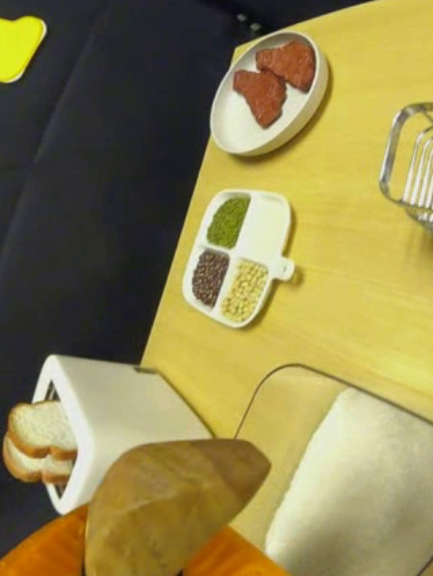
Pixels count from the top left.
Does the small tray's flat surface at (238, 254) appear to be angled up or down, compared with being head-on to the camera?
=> Up.
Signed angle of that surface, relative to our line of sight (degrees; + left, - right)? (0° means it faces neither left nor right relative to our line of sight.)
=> 52
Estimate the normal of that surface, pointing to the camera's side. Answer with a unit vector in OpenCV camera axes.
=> [-0.79, -0.19, -0.58]
